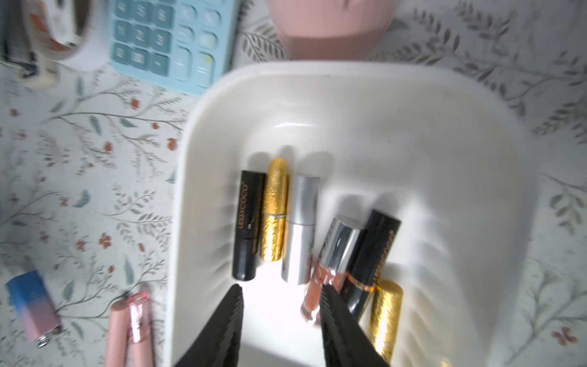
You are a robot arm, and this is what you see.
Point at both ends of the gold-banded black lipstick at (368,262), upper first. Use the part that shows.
(388,214) and (346,313)

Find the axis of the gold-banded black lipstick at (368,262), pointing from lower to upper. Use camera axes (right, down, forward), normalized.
x=0.37, y=-0.92, z=-0.09

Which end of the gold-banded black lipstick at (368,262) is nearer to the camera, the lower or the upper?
upper

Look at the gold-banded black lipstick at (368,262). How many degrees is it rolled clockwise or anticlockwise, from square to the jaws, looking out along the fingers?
clockwise by 23°

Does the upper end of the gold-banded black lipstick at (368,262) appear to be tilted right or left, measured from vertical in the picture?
right

